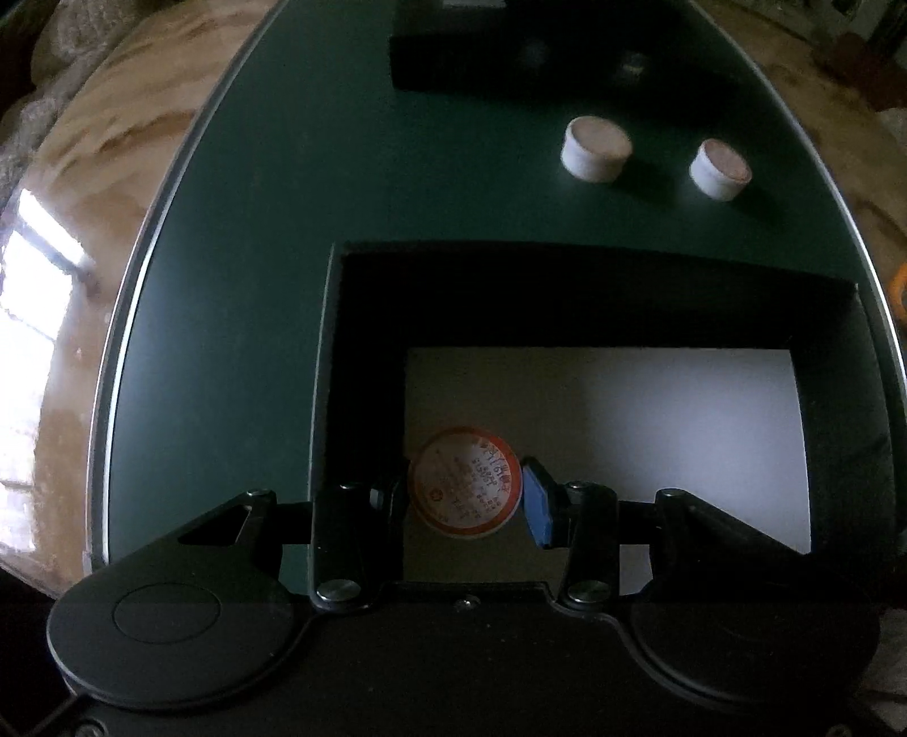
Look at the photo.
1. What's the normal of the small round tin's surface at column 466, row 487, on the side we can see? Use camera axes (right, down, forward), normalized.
x=-0.04, y=-0.36, z=-0.93
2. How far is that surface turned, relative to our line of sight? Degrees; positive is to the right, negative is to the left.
-1
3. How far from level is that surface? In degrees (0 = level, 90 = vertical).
4 degrees
